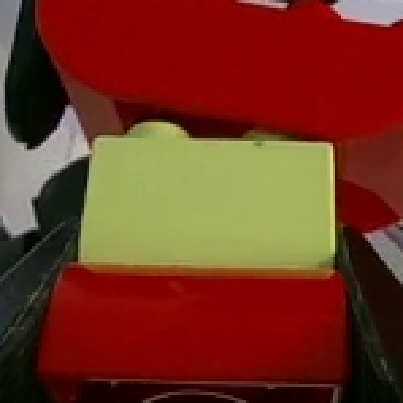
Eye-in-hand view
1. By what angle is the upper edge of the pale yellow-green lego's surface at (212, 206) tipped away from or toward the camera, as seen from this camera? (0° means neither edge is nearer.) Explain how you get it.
Normal (right, down, forward): [-0.03, -0.42, -0.91]
Result: away from the camera by 25°
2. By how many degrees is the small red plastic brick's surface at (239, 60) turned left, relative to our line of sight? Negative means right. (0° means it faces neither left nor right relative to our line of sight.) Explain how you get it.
Normal (right, down, forward): [-0.12, -0.42, -0.90]
Result: 6
